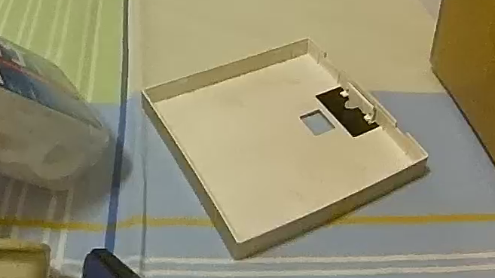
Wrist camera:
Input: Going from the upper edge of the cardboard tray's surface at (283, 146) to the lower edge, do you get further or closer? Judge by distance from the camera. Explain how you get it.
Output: Normal (right, down, forward): (0.07, -0.73, -0.67)
Result: Closer.
